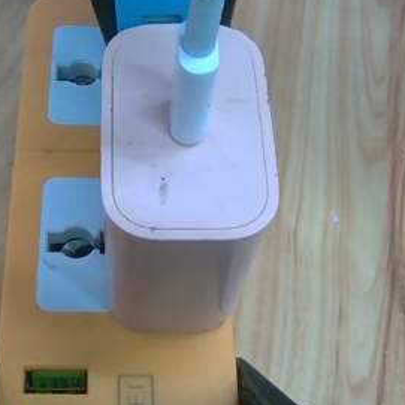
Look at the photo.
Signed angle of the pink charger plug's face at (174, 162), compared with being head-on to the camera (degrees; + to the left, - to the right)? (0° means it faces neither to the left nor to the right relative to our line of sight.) -3
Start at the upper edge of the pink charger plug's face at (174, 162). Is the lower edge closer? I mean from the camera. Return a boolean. true
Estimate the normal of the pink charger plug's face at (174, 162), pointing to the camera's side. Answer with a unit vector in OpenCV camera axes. (0.09, -0.49, -0.87)
